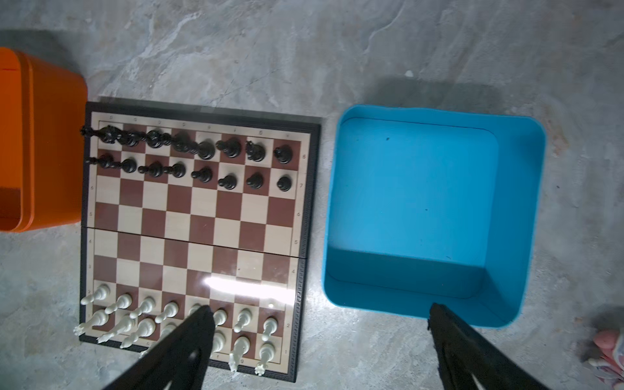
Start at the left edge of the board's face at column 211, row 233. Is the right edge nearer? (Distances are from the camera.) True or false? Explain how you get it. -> Normal (right, down, forward): x=-0.12, y=0.06, z=-0.99
Result: true
